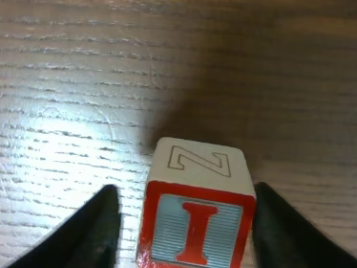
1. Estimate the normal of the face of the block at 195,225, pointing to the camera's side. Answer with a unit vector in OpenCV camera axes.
(-0.06, 0.34, -0.94)
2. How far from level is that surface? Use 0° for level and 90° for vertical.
1 degree
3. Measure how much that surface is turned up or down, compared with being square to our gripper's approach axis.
Up by 12 degrees
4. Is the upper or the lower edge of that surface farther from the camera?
The lower edge
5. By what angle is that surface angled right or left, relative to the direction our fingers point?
Left by 3 degrees
